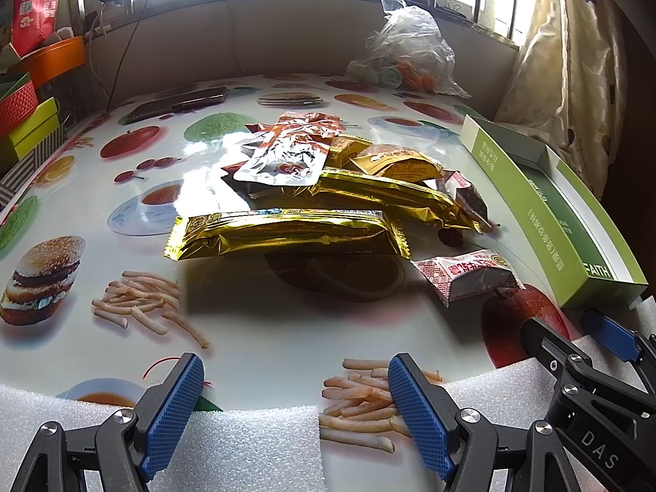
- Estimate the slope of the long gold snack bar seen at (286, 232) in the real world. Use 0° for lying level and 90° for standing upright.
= 1°
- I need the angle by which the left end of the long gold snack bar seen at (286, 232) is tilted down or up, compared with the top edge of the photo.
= Down by 1°
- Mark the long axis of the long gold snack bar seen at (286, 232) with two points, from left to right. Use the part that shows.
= (163, 238) and (409, 232)
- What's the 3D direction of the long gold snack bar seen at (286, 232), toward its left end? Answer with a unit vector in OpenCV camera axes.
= [-0.99, 0.02, -0.17]
